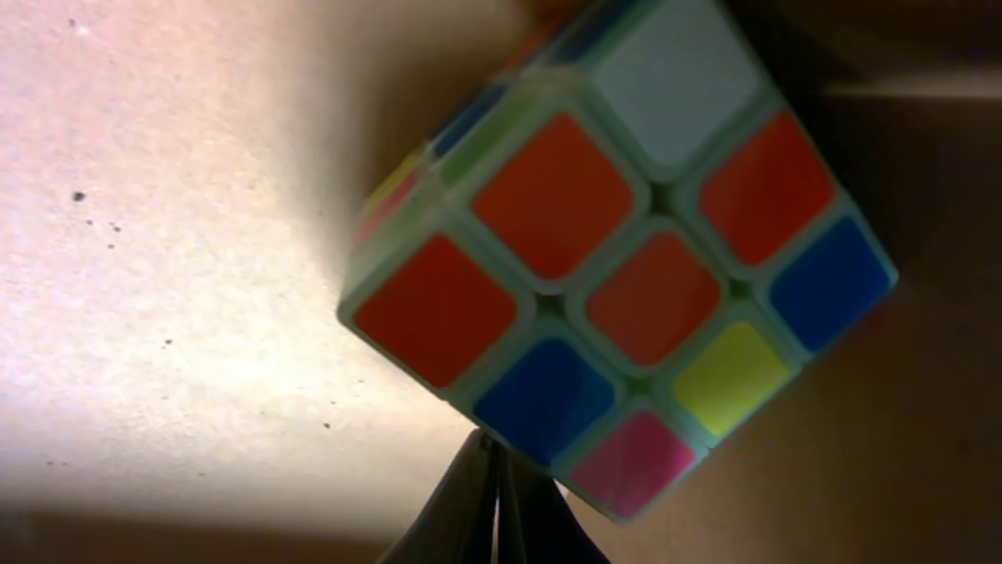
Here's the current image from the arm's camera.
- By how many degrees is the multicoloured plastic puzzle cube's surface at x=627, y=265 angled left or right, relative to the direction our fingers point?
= 4° right
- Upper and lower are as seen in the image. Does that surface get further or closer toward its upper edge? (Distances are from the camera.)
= closer
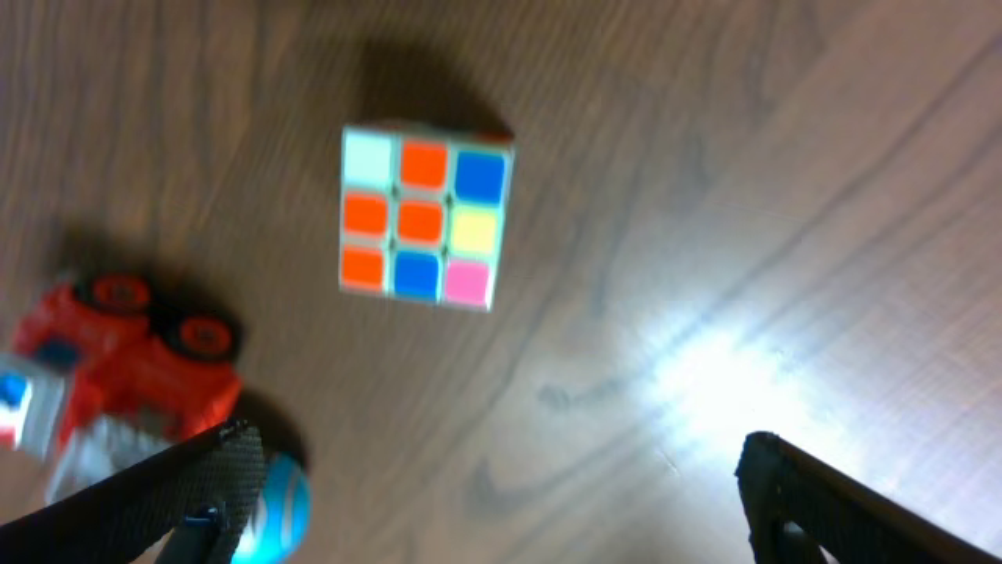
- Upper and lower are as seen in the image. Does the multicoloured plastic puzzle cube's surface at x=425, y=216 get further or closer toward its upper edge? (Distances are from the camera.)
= closer
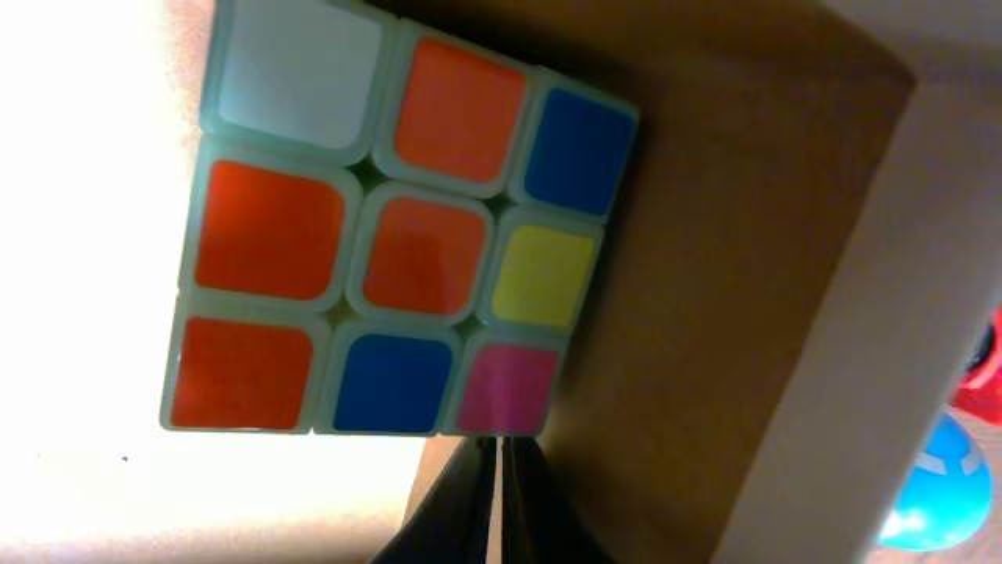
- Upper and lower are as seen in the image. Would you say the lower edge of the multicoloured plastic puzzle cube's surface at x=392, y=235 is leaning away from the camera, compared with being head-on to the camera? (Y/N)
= Y
